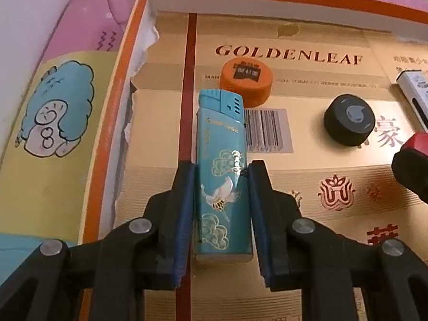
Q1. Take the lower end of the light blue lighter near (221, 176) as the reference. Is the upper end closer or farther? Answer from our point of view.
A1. farther

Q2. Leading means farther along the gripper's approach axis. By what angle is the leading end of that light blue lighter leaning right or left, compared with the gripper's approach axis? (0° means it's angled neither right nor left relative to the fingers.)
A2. left by 2°

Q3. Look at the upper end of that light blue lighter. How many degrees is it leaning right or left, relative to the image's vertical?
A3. left by 2°

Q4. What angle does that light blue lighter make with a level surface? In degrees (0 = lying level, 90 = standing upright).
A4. 1°

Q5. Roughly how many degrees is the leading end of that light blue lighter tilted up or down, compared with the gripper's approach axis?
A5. up by 36°

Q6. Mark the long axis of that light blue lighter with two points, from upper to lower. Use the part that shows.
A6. (218, 89) and (224, 262)

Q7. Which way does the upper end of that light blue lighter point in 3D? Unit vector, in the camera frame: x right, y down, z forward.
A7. [-0.02, -0.90, 0.43]

